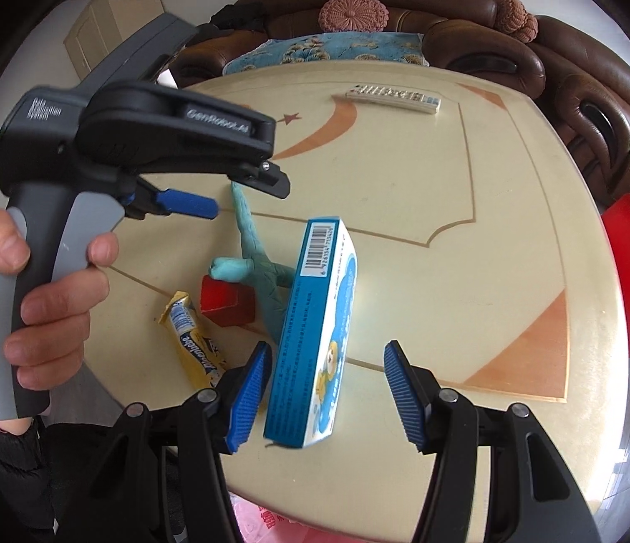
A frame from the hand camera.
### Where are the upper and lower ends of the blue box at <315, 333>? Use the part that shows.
<332, 216> and <298, 449>

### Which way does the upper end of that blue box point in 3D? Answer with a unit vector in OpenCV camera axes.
[0.15, -0.89, 0.42]

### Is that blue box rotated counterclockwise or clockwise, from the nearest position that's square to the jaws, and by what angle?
Clockwise by 9 degrees.

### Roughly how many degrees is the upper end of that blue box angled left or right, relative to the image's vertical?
Right by 8 degrees.

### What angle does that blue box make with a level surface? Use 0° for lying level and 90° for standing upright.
3 degrees.

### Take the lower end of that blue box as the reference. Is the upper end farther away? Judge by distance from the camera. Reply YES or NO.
YES

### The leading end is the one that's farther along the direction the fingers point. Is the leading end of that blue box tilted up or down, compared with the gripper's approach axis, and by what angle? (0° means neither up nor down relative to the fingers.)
Up by 52 degrees.

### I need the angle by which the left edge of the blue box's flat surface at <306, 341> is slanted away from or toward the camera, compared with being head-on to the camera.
Away by 13 degrees.

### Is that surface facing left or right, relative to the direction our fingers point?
Left.

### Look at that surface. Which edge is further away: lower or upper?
Upper.

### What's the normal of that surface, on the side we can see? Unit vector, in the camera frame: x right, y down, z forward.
[-0.19, -0.49, -0.85]

